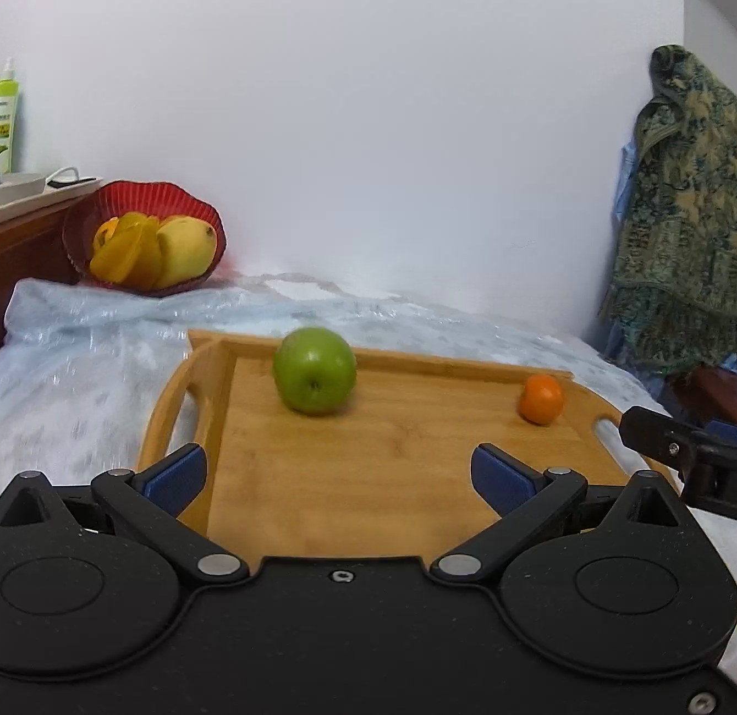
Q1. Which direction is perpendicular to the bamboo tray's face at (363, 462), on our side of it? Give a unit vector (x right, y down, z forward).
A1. (0.21, -0.85, -0.48)

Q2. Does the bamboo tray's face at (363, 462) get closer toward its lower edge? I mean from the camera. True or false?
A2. true

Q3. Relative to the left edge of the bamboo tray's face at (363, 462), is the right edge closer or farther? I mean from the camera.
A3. farther

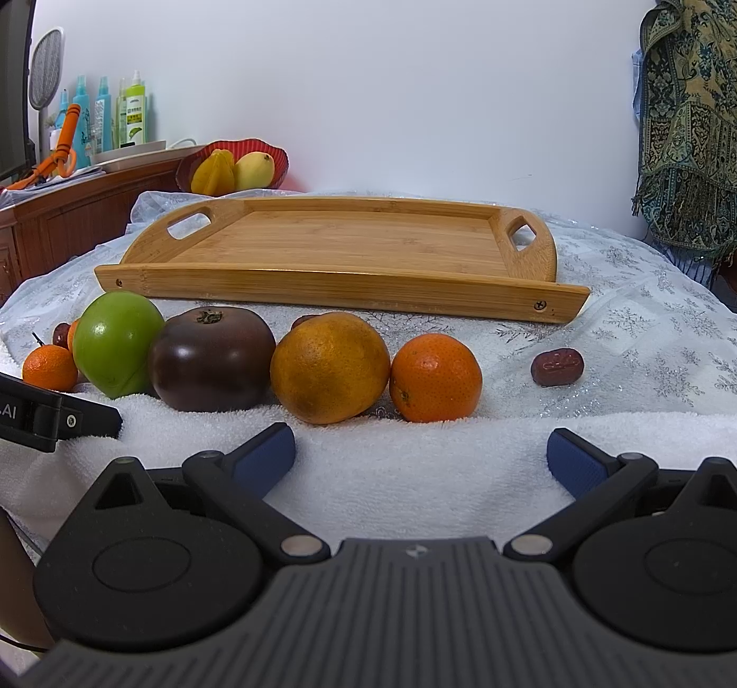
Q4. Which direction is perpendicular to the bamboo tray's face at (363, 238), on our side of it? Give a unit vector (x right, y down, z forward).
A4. (-0.02, -0.86, -0.51)

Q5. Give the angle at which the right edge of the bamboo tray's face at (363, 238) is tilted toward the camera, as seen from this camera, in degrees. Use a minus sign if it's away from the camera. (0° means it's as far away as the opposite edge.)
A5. 3

